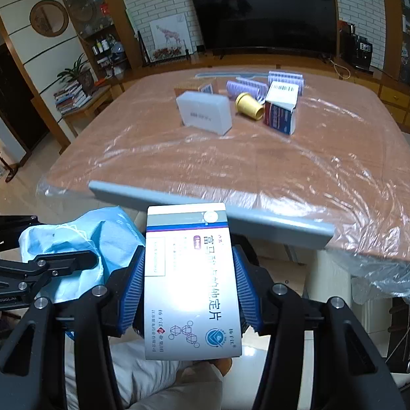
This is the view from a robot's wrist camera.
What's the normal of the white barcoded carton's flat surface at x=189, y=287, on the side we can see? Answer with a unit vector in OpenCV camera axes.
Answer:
(0.01, -0.56, -0.83)
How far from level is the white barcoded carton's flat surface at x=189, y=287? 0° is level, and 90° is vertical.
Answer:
10 degrees
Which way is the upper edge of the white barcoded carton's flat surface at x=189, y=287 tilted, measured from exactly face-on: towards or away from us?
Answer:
Away
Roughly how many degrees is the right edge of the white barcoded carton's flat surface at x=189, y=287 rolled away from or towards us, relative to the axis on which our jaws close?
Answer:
Towards by 3 degrees
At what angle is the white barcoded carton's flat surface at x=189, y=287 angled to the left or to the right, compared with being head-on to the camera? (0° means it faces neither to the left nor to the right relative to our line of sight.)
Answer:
Left by 3 degrees
